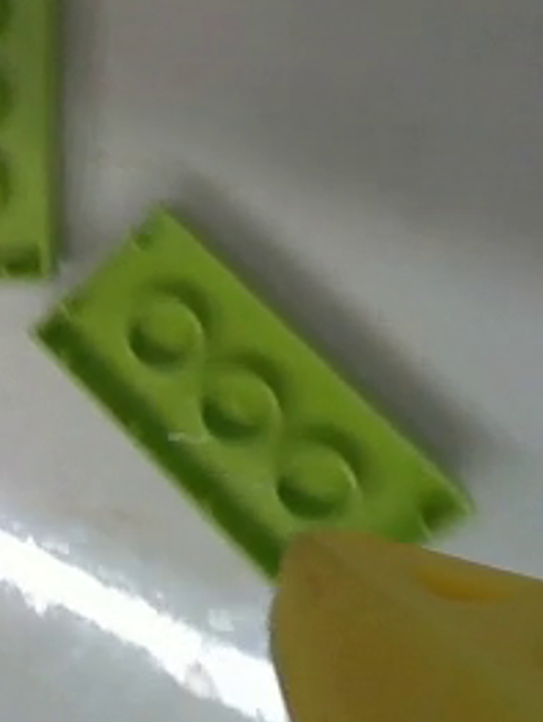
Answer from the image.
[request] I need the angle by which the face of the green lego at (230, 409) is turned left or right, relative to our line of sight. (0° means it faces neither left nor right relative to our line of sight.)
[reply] 4° left
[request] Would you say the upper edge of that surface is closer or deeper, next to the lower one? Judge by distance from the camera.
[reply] closer
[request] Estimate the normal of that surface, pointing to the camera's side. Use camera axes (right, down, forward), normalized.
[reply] x=-0.04, y=0.18, z=-0.98
